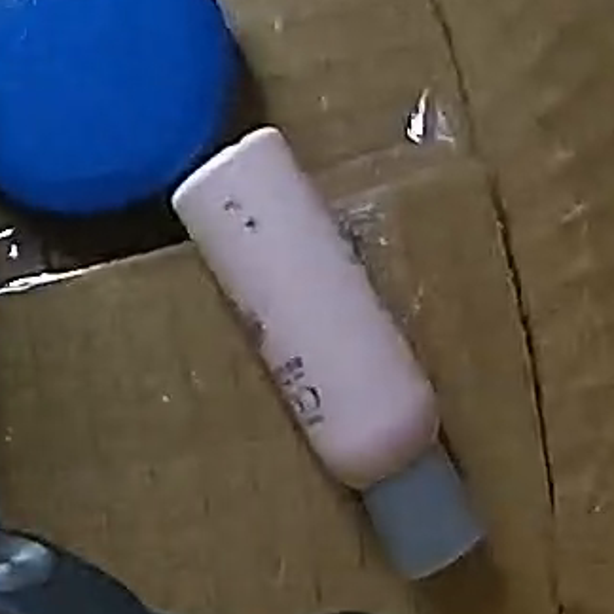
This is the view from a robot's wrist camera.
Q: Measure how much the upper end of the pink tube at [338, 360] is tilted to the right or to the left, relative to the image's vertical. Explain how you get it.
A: Ends: upper [215, 154]; lower [447, 571]
Result: 29° to the left
